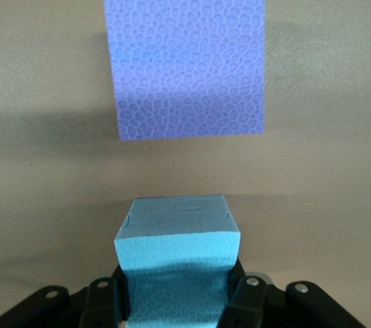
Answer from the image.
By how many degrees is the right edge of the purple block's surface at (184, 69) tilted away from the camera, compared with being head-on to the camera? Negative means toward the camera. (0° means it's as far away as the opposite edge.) -2
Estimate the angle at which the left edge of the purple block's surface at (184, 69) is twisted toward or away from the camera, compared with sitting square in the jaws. 0°
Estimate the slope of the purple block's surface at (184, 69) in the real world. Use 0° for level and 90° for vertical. 1°
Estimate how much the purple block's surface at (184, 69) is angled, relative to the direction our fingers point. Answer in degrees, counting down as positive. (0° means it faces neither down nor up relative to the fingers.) 6
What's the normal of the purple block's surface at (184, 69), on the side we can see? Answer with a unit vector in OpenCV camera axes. (-0.04, 0.22, -0.97)
